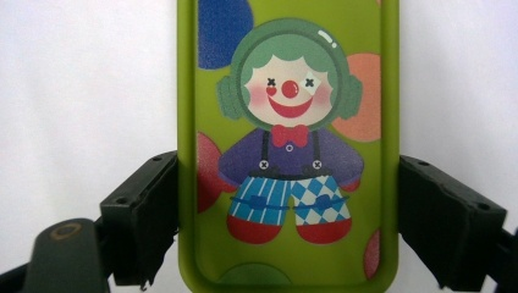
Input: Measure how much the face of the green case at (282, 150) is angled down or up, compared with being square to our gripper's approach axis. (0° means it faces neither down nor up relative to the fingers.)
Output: 17 deg up
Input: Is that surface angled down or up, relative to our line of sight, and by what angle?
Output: 2 deg down
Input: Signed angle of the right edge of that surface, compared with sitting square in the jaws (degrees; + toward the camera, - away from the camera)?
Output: -1
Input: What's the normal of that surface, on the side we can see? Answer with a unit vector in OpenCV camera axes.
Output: x=0.02, y=0.01, z=-1.00
